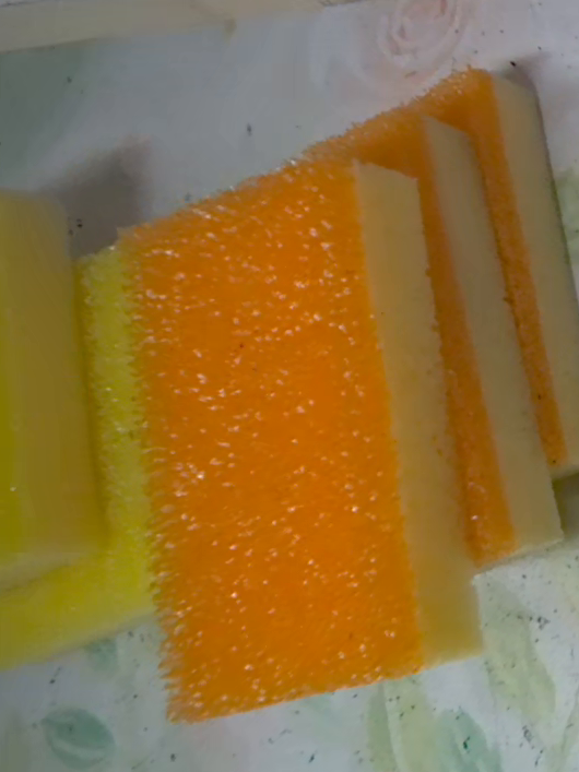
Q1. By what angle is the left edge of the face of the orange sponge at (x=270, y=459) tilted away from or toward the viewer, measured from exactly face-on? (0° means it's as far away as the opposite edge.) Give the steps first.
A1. Normal (right, down, forward): (-0.85, -0.05, -0.53)
Result: away by 59 degrees

